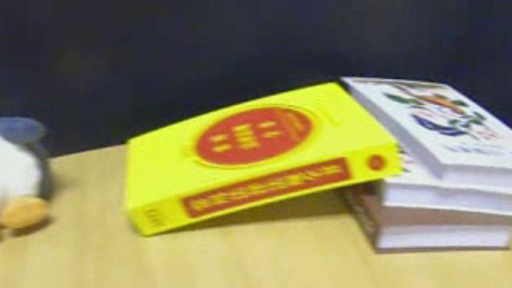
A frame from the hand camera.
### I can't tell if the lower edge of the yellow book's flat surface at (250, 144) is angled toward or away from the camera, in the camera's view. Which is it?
Toward.

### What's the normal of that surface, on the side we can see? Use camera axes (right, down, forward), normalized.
[-0.31, -0.83, -0.47]

